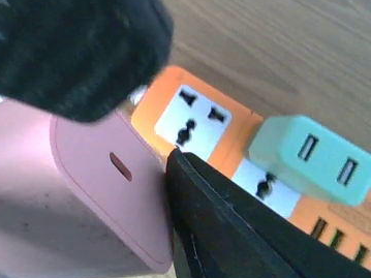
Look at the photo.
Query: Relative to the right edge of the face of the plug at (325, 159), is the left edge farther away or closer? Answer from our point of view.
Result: Closer
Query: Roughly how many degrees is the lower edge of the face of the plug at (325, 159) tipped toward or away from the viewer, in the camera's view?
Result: 1 degree toward
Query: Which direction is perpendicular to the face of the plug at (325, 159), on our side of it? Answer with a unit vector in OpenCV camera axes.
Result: [0.24, -0.03, -0.97]
